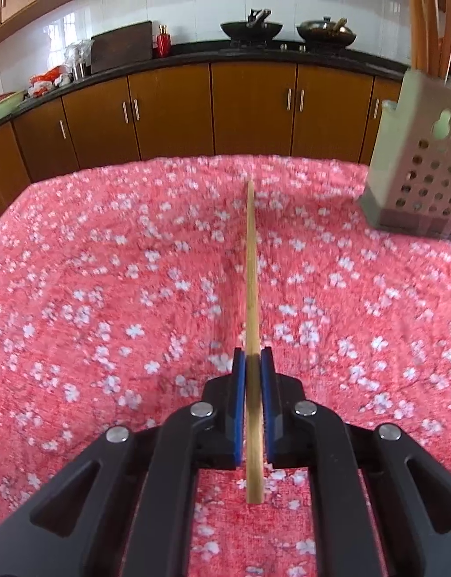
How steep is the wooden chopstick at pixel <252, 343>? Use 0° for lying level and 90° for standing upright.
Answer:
1 deg
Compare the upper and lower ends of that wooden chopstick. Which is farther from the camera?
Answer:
The upper end
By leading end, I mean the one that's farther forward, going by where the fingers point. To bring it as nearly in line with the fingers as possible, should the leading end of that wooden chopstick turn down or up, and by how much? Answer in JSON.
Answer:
{"turn": "down", "degrees": 34}
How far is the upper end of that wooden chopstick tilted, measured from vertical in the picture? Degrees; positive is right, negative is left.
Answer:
-1
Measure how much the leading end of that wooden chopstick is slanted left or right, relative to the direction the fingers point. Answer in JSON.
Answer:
{"direction": "left", "degrees": 1}
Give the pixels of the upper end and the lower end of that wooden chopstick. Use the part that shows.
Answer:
<250, 180> and <255, 504>
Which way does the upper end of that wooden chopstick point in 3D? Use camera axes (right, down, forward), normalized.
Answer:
[0.05, -0.76, 0.65]
